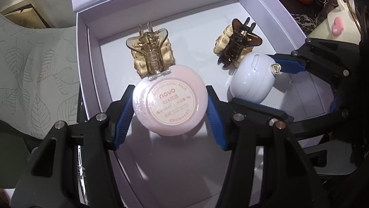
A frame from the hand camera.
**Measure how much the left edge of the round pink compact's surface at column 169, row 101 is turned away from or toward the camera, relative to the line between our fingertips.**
1° toward the camera

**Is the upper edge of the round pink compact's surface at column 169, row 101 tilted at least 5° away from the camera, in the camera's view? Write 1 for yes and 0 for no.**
1

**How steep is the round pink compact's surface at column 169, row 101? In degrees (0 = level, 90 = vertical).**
7°

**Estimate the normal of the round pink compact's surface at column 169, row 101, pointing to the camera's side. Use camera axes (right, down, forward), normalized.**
x=0.12, y=-0.22, z=-0.97

